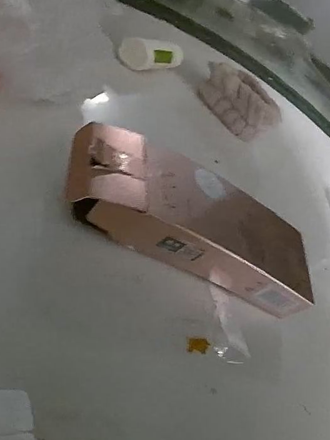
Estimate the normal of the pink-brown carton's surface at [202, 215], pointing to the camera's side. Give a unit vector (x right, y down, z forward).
(0.56, -0.50, -0.66)
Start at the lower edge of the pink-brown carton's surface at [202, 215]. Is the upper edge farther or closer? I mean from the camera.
farther
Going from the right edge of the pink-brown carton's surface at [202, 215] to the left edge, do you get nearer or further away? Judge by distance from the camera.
nearer
